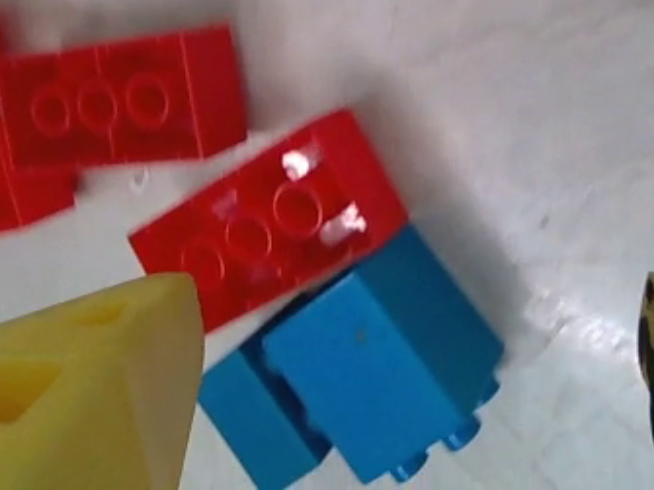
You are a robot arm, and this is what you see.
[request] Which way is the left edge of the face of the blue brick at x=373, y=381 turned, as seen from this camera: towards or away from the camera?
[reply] Away.
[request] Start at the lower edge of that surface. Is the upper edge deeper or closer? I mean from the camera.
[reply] Closer.
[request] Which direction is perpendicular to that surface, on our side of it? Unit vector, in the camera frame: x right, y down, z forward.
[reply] (-0.44, 0.34, -0.83)
